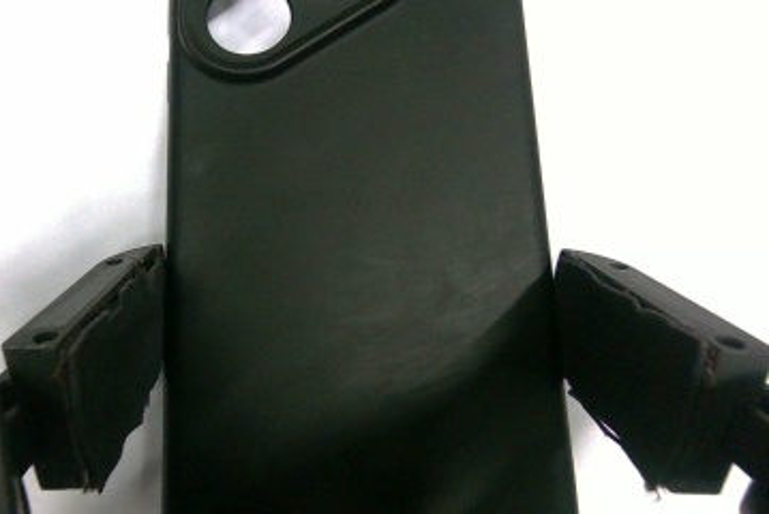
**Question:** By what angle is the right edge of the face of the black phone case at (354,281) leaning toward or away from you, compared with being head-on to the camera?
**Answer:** 1 degree away from me.

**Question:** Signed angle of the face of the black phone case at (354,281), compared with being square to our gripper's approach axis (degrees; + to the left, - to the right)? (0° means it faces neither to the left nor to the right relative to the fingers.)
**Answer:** 4

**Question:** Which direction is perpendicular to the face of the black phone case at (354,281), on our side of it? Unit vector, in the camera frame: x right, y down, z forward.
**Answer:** [0.08, -0.08, -0.99]

